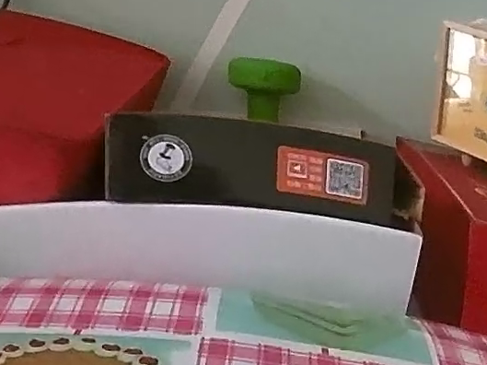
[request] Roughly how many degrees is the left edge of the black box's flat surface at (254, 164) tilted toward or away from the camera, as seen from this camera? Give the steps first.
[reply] Normal (right, down, forward): [0.10, -0.03, -0.99]
Result: 7 deg toward the camera
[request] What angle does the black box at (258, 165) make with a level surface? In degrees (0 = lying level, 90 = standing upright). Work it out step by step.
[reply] Ends: right (408, 192); left (105, 156)
Axis, left to right (right, down, forward): [0.99, 0.08, 0.10]
Up: [0.04, -0.94, -0.33]
Result: 4 deg
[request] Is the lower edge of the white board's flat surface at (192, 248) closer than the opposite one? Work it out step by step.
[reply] Normal (right, down, forward): [-0.05, 0.09, -0.99]
Result: No
